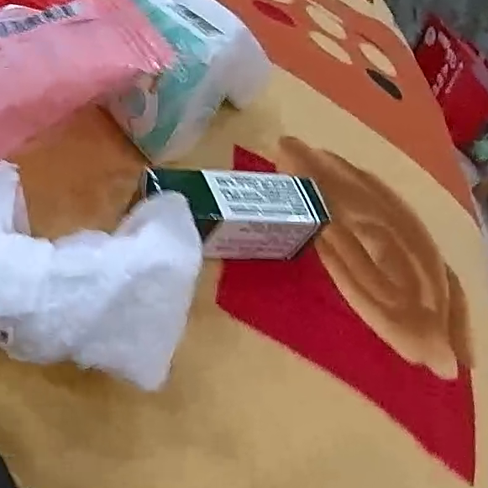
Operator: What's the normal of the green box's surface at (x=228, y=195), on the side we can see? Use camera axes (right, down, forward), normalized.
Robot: (0.47, -0.60, -0.65)
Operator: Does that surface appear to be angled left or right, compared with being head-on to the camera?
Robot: Right.
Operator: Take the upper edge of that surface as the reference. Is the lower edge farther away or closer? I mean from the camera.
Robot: Closer.
